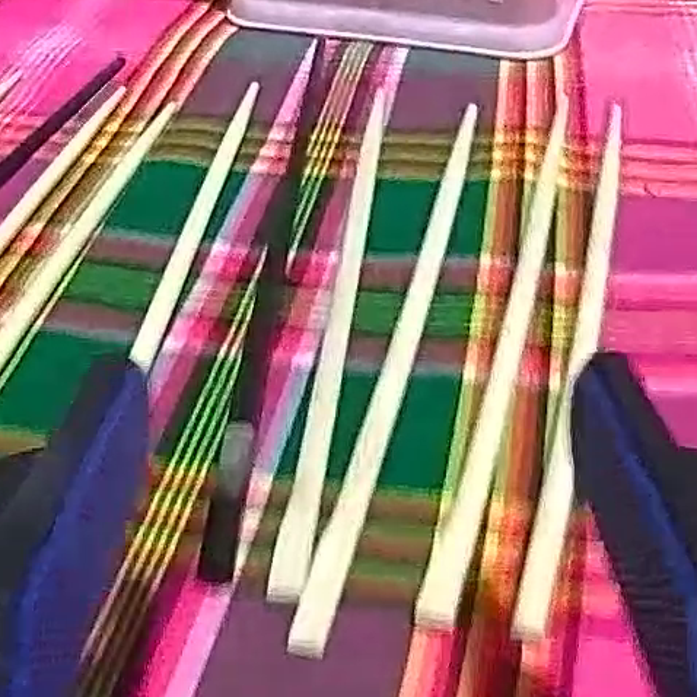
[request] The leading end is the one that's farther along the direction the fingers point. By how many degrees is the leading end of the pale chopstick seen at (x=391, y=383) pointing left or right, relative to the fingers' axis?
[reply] Right by 16°
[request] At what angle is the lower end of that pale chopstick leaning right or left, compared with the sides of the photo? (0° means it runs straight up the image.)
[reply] Left by 17°
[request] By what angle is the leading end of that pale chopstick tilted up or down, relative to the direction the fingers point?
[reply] Up by 18°
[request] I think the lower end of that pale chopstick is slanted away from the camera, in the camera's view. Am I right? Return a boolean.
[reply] False
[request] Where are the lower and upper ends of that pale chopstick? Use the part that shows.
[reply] (x=301, y=655) and (x=475, y=105)
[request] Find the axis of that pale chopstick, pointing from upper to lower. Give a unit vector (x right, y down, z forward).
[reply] (-0.26, 0.70, -0.67)
